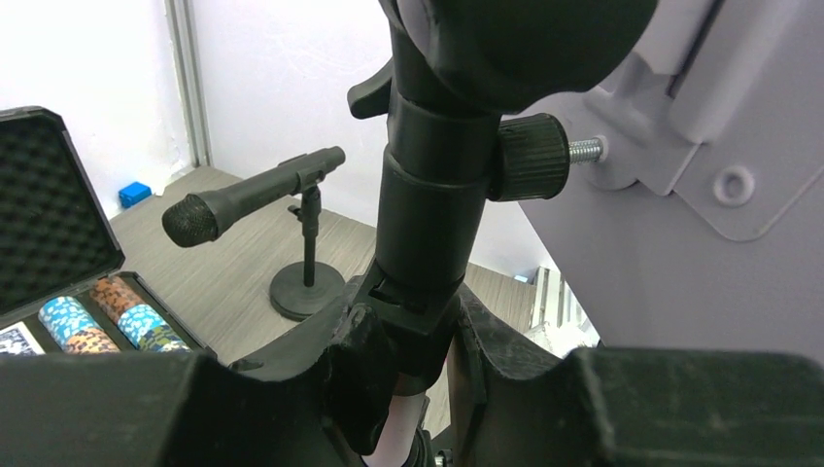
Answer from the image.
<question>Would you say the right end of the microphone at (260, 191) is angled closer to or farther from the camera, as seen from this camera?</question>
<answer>Farther</answer>
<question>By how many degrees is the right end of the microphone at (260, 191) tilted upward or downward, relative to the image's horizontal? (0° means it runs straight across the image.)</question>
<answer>Up by 25 degrees</answer>
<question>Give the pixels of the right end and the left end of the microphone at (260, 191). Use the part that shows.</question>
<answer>(343, 152) and (167, 233)</answer>
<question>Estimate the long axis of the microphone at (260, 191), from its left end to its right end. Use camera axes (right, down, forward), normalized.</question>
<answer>[0.48, -0.42, 0.77]</answer>
